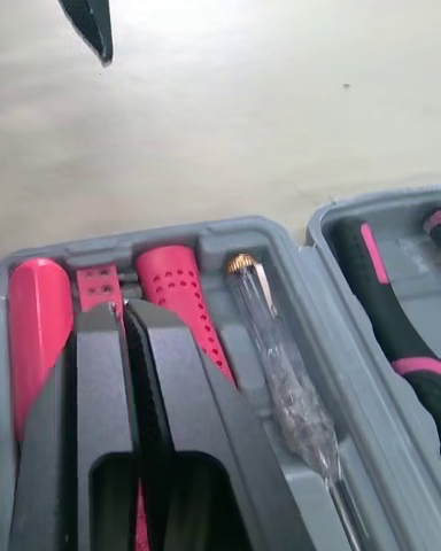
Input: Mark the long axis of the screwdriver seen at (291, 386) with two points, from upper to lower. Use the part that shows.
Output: (236, 255) and (359, 549)
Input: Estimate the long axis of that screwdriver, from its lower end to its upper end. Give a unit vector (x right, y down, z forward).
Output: (-0.30, -0.82, 0.48)
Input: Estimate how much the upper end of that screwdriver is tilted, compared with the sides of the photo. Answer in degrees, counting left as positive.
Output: 23
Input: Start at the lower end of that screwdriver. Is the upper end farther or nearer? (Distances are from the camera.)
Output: Farther
